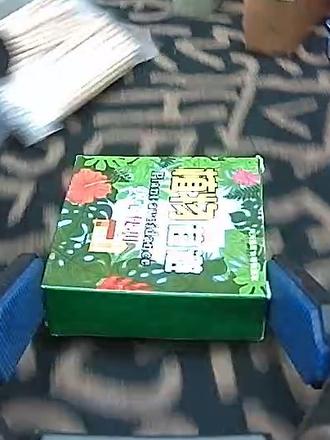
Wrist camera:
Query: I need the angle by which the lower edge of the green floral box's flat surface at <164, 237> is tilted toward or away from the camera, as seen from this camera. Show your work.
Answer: Normal (right, down, forward): (-0.05, -0.64, -0.77)
Result: 38 degrees toward the camera
